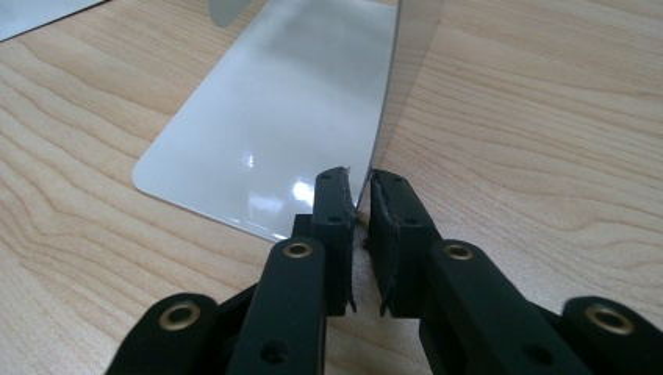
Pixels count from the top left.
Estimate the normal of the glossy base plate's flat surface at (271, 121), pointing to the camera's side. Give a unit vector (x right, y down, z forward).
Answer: [-0.02, -0.50, -0.87]
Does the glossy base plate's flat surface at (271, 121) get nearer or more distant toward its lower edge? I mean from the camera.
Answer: nearer
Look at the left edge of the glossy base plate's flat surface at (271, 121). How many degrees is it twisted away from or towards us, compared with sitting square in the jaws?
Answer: 2° away
